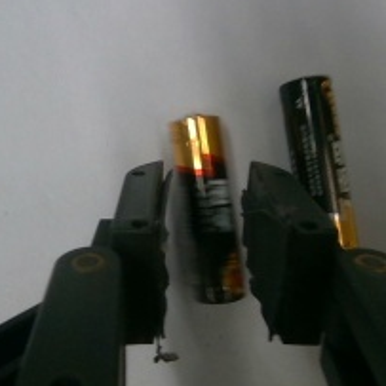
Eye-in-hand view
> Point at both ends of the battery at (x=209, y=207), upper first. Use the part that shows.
(x=194, y=115) and (x=224, y=303)
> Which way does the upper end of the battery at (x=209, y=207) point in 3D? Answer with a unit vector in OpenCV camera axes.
[-0.15, -0.99, 0.01]
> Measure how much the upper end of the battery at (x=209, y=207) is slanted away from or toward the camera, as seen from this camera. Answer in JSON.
{"direction": "toward", "degrees": 2}
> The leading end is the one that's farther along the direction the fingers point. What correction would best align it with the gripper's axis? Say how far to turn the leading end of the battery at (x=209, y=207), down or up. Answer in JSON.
{"turn": "down", "degrees": 69}
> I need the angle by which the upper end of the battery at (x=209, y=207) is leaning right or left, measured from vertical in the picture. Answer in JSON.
{"direction": "left", "degrees": 9}
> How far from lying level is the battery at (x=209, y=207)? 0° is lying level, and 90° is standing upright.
2 degrees
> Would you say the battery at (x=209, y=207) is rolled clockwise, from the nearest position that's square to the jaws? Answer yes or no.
No
